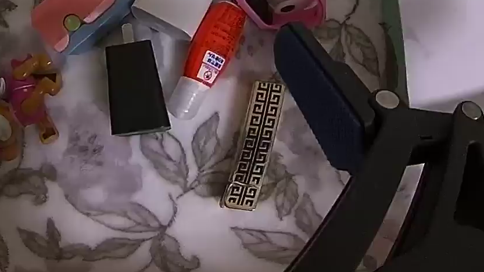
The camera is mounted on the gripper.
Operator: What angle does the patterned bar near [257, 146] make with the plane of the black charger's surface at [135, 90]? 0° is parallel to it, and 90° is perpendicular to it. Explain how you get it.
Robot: Ends: upper [271, 80]; lower [238, 210]
Axis, lower to upper (right, down, forward): x=0.20, y=-0.98, z=0.01
Other normal: x=0.16, y=-0.06, z=-0.98
Result: 5 degrees
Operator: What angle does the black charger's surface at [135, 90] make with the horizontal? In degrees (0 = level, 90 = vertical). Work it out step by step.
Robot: Normal (right, down, forward): x=0.16, y=-0.06, z=-0.98
Up: x=0.18, y=0.04, z=-0.98
Result: 5 degrees
